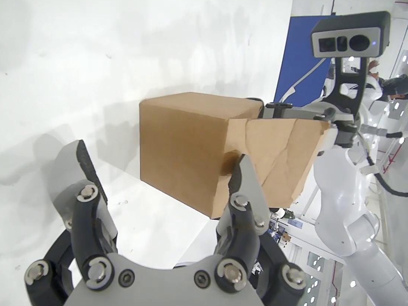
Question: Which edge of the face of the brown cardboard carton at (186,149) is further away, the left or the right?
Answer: left

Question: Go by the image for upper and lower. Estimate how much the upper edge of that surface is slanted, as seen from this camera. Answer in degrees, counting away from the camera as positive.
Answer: -18

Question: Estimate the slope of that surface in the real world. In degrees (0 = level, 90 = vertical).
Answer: 89°

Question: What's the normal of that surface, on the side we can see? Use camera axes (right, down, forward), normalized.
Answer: [-0.50, 0.26, -0.82]

